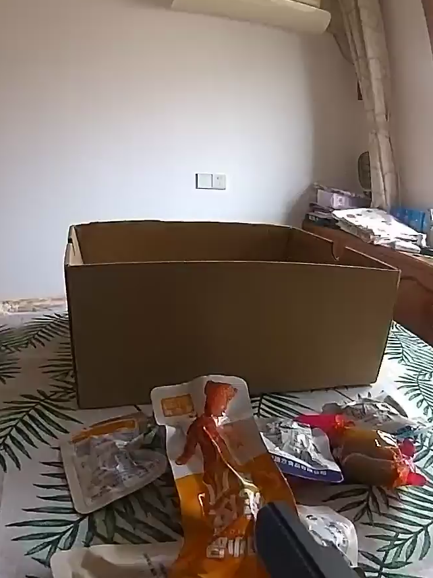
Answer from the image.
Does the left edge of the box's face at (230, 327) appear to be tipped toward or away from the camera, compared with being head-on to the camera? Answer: toward
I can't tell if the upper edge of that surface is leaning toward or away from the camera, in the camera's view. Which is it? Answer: toward
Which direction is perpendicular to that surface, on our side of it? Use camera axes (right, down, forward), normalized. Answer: (0.31, 0.33, -0.89)
